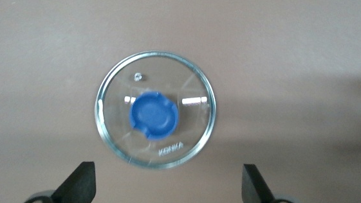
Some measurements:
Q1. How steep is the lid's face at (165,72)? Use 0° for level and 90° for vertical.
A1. 0 degrees.

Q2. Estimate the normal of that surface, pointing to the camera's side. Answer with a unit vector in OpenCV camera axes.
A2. [0.04, 0.10, -0.99]

